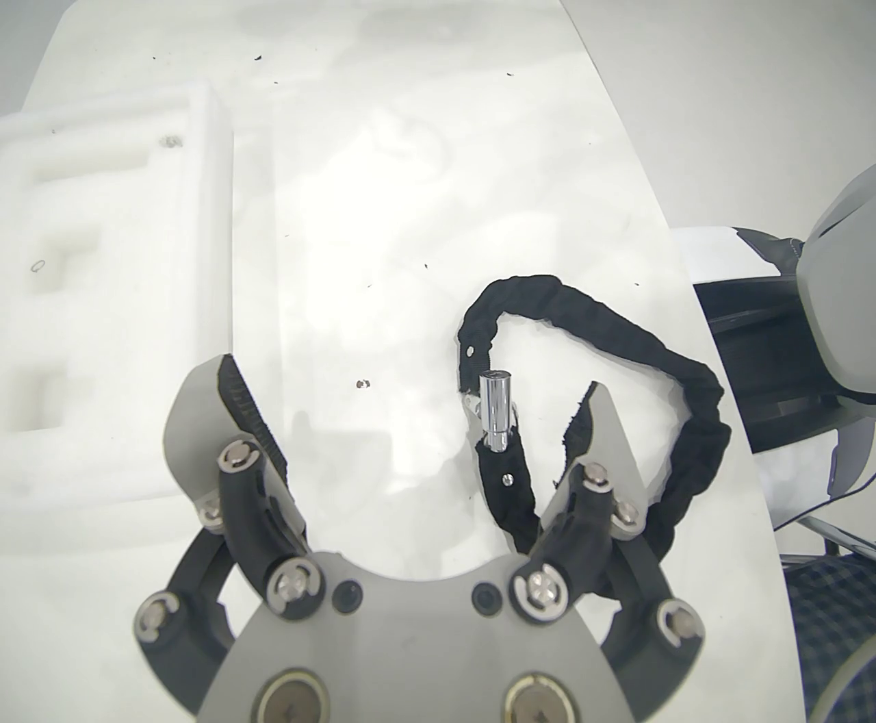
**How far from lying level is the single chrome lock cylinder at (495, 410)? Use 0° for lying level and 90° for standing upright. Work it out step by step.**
Ends: upper (493, 369); lower (497, 452)
Axis, lower to upper (right, down, forward): x=-0.11, y=-0.93, z=-0.36
Up: x=0.14, y=-0.27, z=-0.95
Result: 36°.

